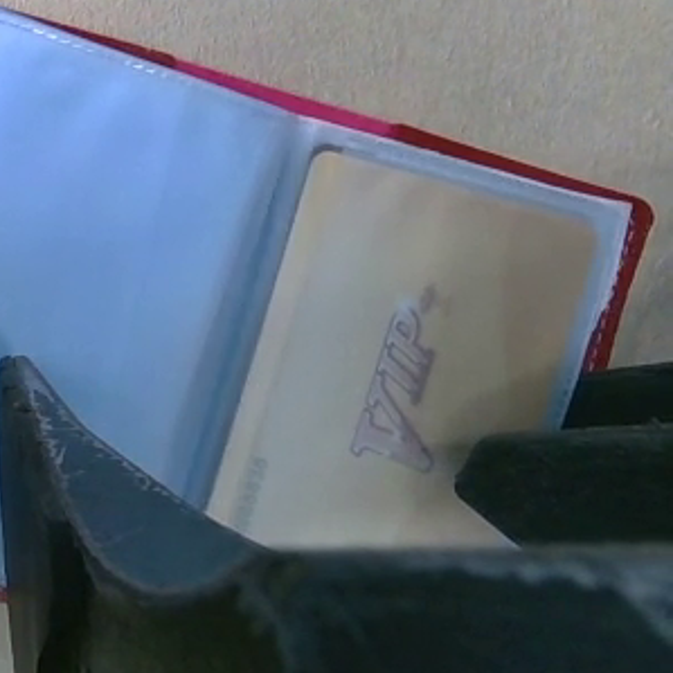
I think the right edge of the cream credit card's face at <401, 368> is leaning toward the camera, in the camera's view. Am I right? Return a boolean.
False
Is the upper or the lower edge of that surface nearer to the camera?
Upper
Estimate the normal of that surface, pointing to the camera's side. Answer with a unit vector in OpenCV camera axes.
x=0.45, y=0.22, z=-0.87
